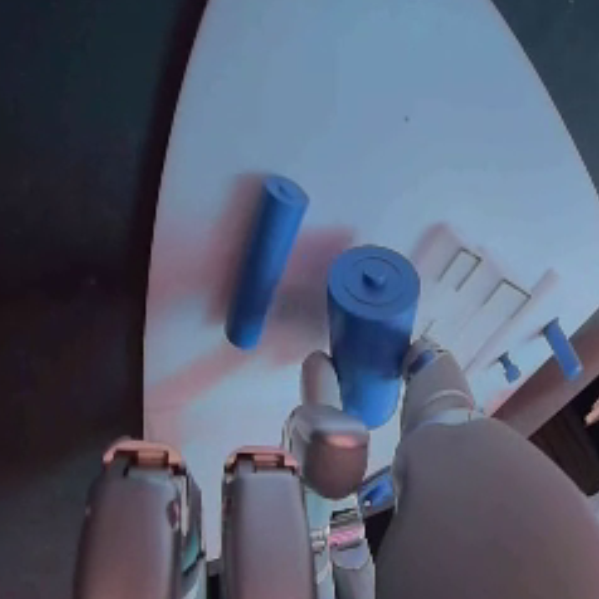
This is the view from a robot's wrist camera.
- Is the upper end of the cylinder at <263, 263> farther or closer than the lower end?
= Closer.
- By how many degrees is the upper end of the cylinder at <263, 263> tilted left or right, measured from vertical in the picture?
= 18° right.
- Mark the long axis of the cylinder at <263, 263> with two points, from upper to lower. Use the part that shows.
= <292, 181> and <238, 346>
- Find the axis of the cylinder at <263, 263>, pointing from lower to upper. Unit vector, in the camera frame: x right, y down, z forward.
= [0.37, -0.74, -0.57]
